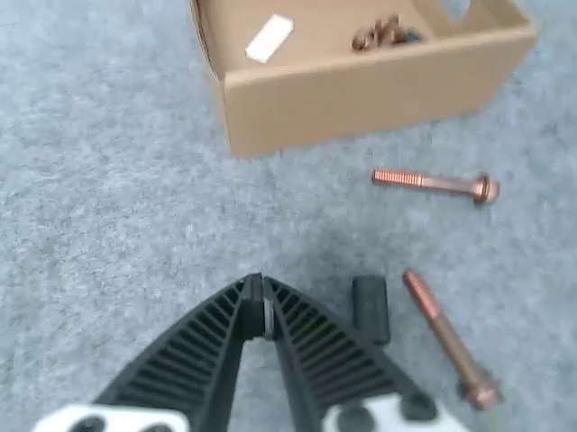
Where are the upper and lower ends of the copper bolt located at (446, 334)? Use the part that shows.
(407, 270) and (491, 407)

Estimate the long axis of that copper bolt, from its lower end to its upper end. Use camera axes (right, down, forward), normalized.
[-0.36, -0.78, 0.51]

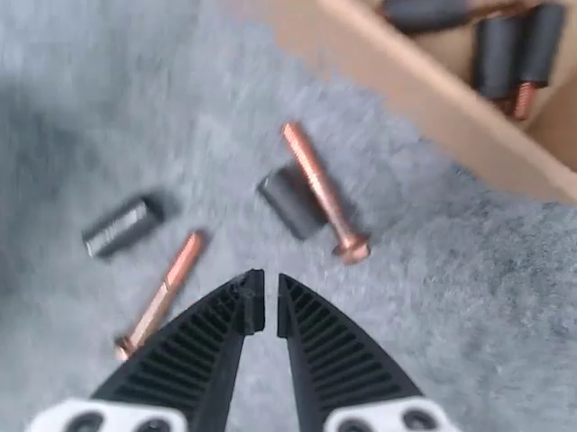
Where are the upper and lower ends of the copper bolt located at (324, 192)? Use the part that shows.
(288, 122) and (359, 261)

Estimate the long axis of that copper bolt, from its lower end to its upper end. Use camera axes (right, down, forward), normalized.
[-0.46, -0.88, -0.10]

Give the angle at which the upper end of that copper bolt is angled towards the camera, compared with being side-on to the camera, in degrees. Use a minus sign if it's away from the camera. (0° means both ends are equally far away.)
5

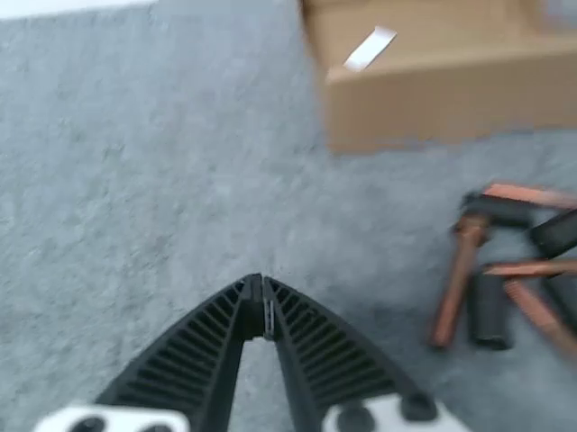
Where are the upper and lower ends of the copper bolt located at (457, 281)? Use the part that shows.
(476, 215) and (438, 348)

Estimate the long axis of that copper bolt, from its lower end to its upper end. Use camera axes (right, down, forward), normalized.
[0.42, -0.80, 0.43]

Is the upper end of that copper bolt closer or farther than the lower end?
farther

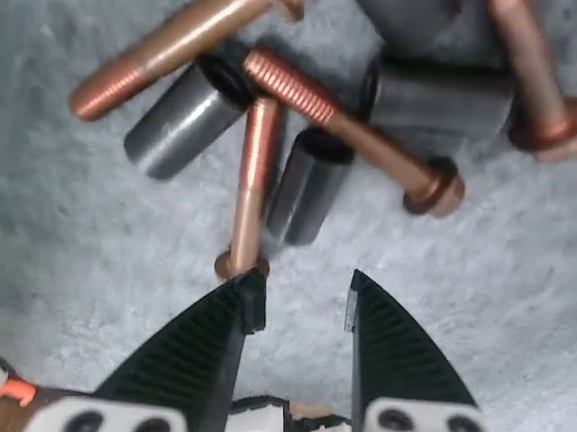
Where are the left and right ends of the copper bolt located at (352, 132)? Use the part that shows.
(247, 55) and (457, 207)

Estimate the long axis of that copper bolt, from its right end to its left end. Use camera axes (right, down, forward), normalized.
[-0.82, -0.50, -0.29]

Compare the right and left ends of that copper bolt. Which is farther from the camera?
right

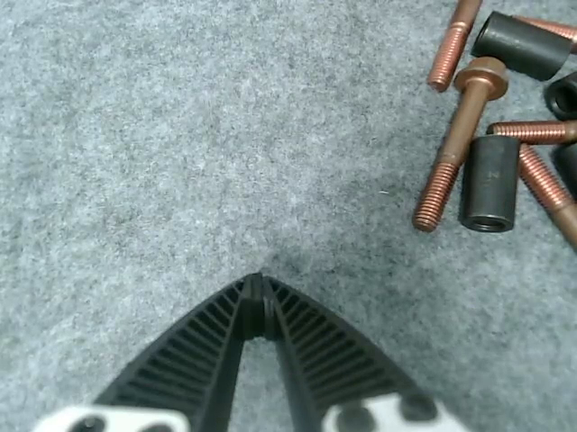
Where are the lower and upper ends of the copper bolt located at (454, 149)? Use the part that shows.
(420, 230) and (491, 57)

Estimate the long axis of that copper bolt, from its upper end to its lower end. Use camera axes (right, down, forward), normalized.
[-0.42, 0.89, -0.18]

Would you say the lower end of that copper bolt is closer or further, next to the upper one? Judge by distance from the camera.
closer

